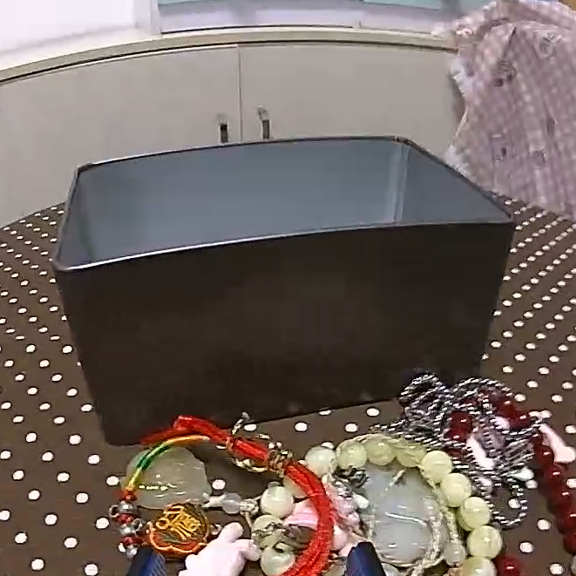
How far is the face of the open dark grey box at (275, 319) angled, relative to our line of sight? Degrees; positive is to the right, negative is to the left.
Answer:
17
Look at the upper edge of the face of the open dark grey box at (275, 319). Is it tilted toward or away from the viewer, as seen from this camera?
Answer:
toward
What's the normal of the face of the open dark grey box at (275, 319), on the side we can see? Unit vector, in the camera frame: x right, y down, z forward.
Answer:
(0.26, 0.52, -0.82)
